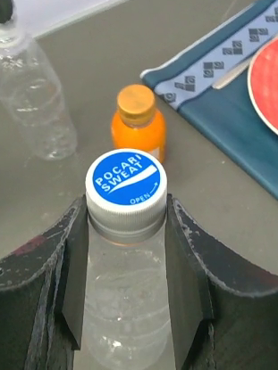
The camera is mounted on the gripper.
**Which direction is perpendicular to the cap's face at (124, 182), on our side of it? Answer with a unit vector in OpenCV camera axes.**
x=-0.01, y=-0.54, z=-0.84

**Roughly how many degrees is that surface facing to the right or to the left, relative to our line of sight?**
Left by 3°.

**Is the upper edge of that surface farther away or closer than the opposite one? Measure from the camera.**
Farther away.

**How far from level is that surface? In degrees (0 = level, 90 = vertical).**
8°.

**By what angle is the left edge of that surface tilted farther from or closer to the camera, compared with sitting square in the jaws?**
Farther by 2°.

